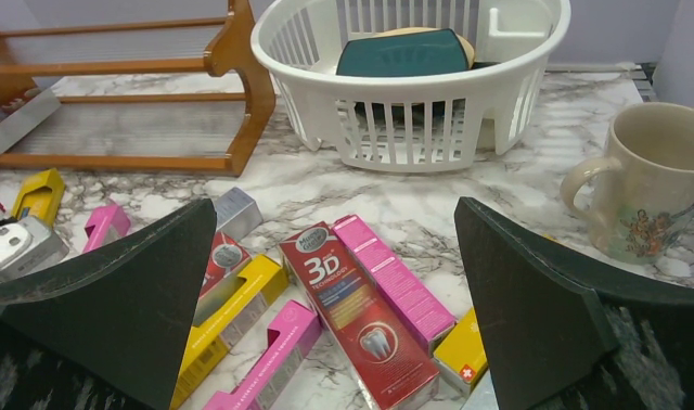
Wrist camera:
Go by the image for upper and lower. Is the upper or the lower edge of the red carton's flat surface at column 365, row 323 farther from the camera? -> The upper edge.
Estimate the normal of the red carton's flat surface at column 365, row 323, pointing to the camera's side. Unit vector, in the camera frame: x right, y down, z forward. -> x=-0.12, y=-0.70, z=-0.71
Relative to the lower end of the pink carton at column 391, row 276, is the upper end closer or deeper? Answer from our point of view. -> Deeper.
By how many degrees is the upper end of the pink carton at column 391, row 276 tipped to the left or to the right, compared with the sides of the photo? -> 39 degrees to the left.
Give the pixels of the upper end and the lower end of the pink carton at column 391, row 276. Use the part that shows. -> column 342, row 216 and column 445, row 342
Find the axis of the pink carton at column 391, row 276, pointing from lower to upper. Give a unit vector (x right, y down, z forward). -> x=-0.51, y=-0.60, z=0.62
